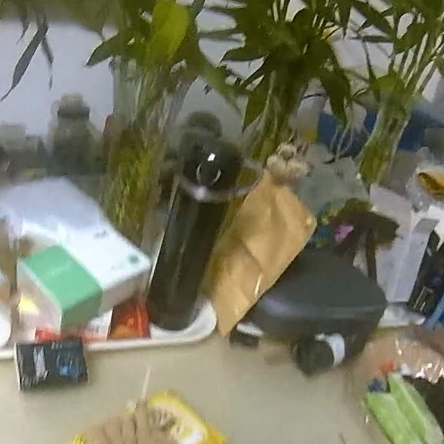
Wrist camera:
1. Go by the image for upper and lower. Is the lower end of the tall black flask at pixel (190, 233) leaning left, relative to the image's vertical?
Yep
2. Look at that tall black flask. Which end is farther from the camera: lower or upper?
Lower
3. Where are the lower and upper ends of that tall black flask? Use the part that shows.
(165, 329) and (215, 137)
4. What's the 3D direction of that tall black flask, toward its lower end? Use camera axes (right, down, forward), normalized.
(-0.26, 0.86, 0.43)
